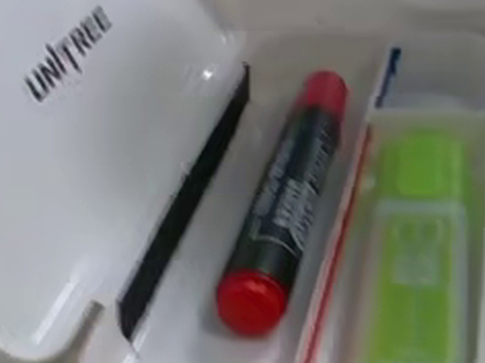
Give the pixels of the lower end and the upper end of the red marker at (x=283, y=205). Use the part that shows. (x=239, y=333) and (x=330, y=71)
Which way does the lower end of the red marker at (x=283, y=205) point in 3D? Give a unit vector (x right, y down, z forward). (-0.23, 0.54, -0.81)
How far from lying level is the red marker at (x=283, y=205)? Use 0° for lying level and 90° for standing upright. 1°
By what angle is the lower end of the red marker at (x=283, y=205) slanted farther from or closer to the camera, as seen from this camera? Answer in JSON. {"direction": "closer", "degrees": 55}
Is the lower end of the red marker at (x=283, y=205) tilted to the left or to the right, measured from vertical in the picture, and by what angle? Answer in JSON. {"direction": "left", "degrees": 19}
